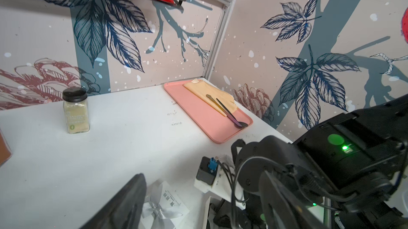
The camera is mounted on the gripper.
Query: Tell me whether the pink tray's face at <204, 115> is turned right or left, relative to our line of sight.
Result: Right.
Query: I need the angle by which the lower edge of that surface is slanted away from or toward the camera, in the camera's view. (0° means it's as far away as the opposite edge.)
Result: Toward by 54 degrees.
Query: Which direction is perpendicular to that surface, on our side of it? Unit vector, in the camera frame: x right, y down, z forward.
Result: x=0.31, y=-0.77, z=-0.56
